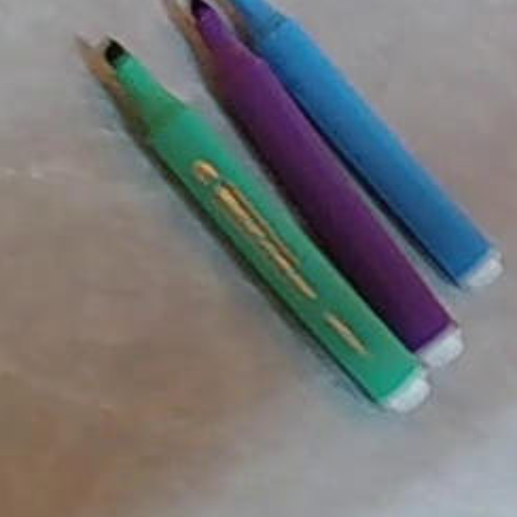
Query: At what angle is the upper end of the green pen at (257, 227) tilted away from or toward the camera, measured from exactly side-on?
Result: Toward the camera by 2 deg.
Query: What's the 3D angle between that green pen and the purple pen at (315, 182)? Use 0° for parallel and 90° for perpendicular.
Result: 10 deg.
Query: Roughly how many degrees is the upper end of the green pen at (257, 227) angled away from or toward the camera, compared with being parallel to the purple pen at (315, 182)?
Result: Toward the camera by 8 deg.
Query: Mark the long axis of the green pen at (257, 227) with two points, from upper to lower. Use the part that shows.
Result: (106, 44) and (416, 405)
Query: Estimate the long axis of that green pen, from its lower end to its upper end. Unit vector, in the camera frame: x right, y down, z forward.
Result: x=-0.66, y=-0.75, z=-0.05
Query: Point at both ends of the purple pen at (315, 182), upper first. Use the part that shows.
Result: (190, 1) and (446, 361)
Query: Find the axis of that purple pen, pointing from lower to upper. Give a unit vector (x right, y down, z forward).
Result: x=-0.58, y=-0.81, z=0.09
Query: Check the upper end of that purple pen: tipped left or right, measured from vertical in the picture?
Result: Left.
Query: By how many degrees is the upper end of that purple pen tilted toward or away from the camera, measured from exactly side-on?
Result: Away from the camera by 7 deg.
